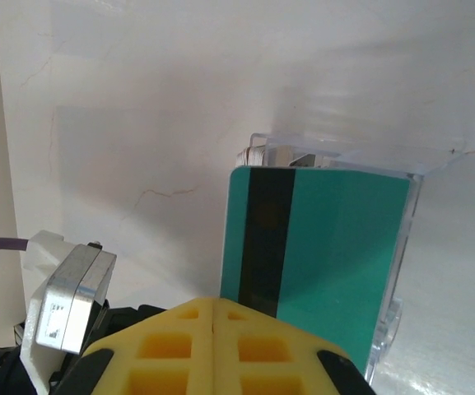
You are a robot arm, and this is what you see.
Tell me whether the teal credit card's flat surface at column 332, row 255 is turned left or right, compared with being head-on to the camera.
right
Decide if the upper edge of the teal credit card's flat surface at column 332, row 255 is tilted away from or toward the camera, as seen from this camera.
toward
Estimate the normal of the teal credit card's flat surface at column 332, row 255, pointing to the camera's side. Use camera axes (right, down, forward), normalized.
x=0.08, y=0.16, z=-0.98
